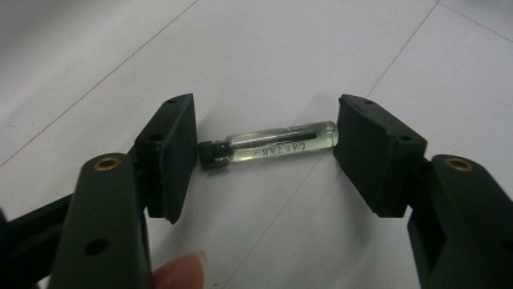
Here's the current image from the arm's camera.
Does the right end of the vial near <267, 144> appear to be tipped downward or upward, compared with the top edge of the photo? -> upward
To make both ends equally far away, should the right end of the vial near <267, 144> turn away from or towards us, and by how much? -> turn it towards us by 7°
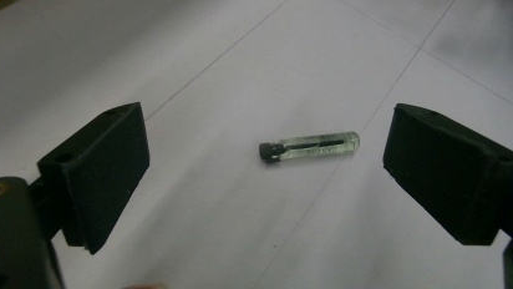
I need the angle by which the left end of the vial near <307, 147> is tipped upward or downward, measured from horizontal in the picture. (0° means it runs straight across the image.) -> downward by 7°
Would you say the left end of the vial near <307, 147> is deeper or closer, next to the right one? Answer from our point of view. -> closer
